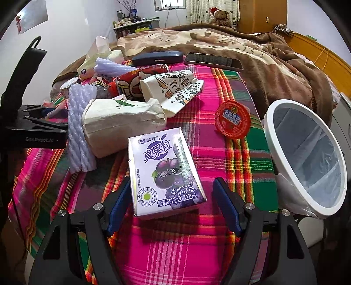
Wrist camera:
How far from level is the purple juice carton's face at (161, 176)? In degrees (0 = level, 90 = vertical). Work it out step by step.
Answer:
Normal (right, down, forward): (-0.05, -0.58, -0.82)
Up: (-0.06, -0.61, -0.79)
Result: 2°.
